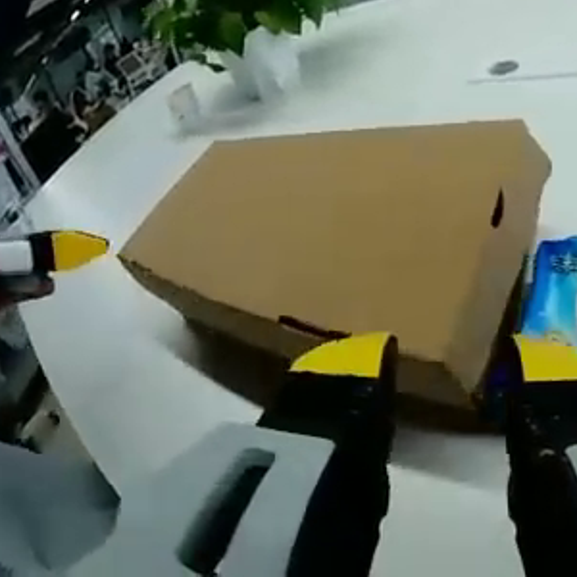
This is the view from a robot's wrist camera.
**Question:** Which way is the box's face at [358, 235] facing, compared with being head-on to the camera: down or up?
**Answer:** up

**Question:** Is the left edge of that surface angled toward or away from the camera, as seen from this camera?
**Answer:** away

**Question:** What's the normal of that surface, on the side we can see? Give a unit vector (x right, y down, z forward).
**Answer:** x=-0.48, y=-0.56, z=-0.68

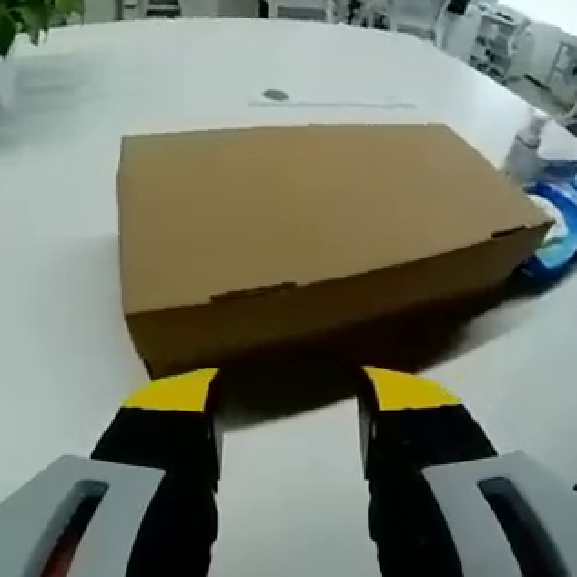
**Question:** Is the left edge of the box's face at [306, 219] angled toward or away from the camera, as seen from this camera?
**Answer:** toward

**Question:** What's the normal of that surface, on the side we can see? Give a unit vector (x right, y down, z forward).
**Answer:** x=0.12, y=-0.62, z=-0.77

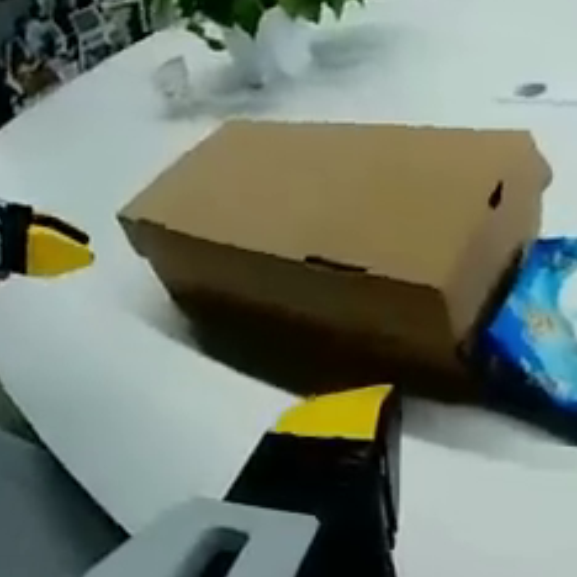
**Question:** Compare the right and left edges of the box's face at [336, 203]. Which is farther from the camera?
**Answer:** left

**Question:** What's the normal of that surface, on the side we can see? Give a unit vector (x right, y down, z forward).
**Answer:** x=-0.36, y=-0.70, z=-0.62

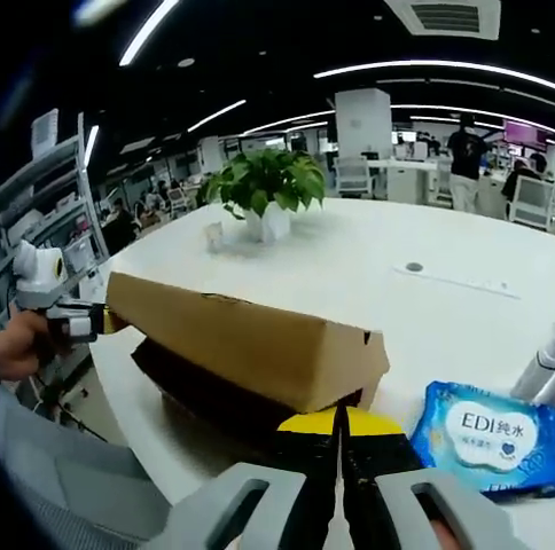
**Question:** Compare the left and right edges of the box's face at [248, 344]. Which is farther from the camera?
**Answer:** left

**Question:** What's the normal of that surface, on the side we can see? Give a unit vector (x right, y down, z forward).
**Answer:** x=-0.52, y=-0.29, z=-0.81

